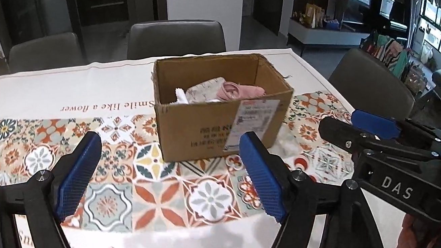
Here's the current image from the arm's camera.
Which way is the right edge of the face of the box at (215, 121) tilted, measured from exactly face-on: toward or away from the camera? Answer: away from the camera
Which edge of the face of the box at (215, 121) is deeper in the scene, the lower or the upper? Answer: the lower edge
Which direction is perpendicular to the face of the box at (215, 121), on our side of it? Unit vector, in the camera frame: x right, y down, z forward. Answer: [0.24, 0.71, -0.66]
